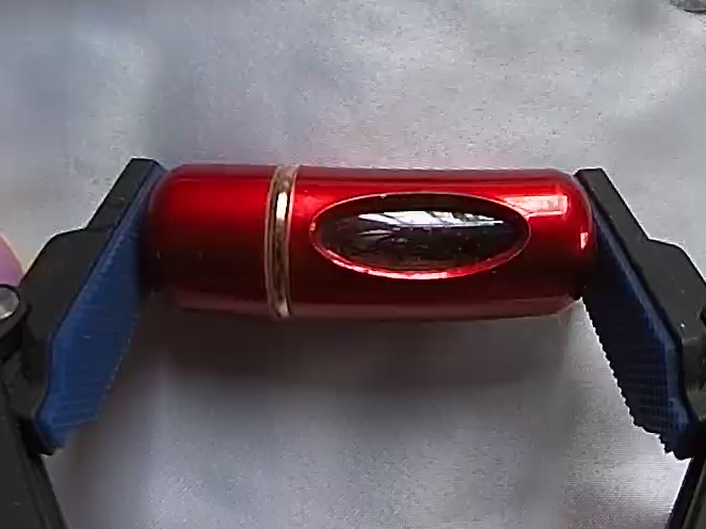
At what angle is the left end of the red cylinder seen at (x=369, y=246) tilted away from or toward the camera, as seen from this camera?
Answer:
0°.
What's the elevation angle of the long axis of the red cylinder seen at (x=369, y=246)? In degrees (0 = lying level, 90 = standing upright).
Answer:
5°.
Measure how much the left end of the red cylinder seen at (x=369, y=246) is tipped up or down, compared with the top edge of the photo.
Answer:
3° up.
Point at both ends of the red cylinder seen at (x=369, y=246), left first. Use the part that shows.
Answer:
(x=144, y=226) and (x=594, y=247)
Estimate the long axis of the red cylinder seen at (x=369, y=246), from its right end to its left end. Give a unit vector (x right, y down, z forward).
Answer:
[-1.00, -0.05, 0.02]
